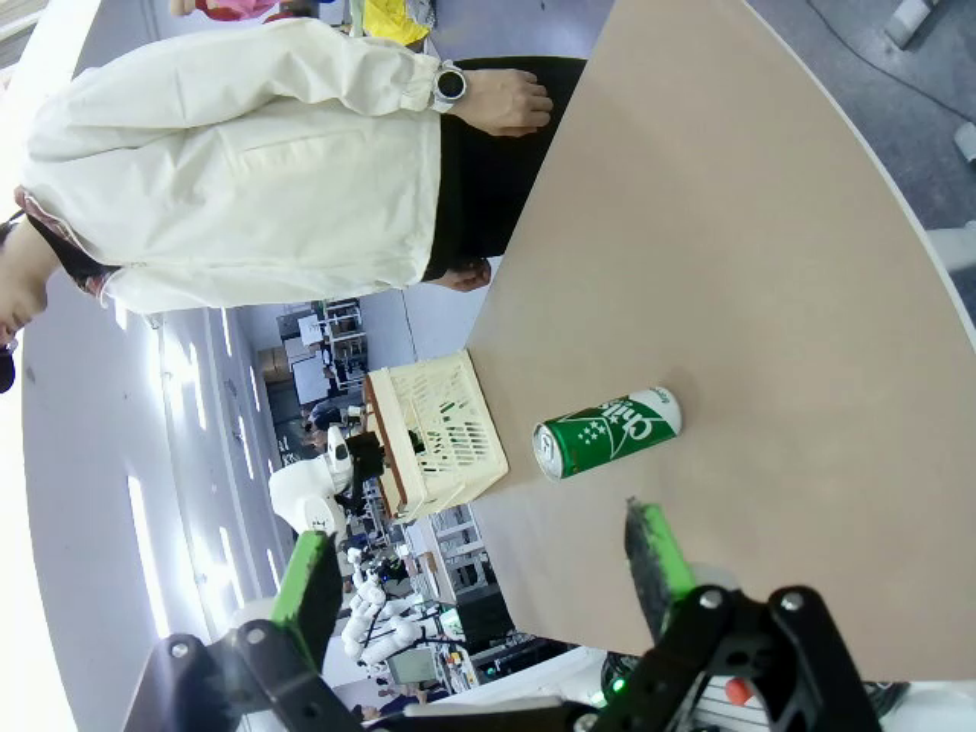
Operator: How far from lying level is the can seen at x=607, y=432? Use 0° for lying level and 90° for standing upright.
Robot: 88°.
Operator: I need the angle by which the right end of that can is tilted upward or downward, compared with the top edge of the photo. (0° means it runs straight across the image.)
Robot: Upward by 20°.
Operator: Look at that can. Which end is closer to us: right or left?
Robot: The left end.
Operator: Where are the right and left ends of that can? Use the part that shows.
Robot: x=678, y=405 and x=536, y=458
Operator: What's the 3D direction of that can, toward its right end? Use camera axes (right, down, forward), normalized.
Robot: [0.90, -0.25, 0.35]
